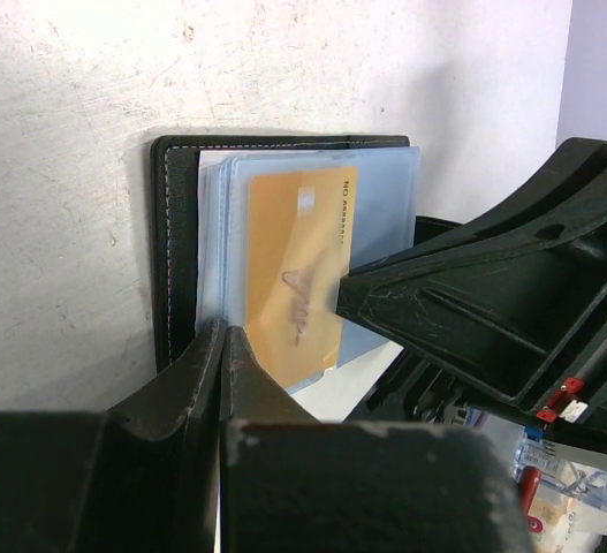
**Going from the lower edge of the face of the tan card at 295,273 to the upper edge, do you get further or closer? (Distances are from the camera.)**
closer

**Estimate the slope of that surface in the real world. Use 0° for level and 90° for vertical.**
5 degrees

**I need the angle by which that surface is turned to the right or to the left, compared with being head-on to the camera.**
49 degrees to the right

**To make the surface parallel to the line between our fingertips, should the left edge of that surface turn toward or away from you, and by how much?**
turn it 42 degrees away from me

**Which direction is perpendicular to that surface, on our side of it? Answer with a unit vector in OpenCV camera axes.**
(0.75, 0.23, -0.62)

